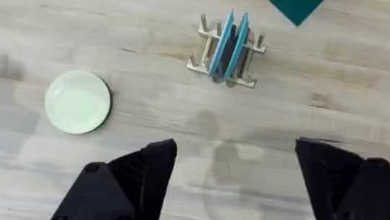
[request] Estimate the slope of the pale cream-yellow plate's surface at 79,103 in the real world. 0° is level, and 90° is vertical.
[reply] 1°.
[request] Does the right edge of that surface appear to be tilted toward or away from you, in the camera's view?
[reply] Toward.
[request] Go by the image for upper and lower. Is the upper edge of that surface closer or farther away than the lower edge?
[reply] Farther away.
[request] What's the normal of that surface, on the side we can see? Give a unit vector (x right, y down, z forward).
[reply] x=-0.13, y=-0.12, z=-0.98
